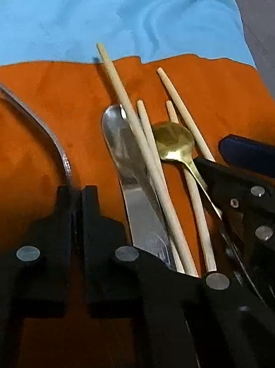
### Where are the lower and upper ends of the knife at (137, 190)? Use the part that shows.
(163, 274) and (108, 106)

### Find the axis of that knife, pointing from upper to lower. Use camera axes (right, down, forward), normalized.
x=0.31, y=0.91, z=-0.27

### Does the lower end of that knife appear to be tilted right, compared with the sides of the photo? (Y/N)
Y

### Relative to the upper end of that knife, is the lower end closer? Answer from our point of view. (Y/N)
Y

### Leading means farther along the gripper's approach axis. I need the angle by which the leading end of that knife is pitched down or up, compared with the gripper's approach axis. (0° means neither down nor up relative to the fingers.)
42° up

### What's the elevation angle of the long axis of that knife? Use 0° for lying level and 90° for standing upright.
6°

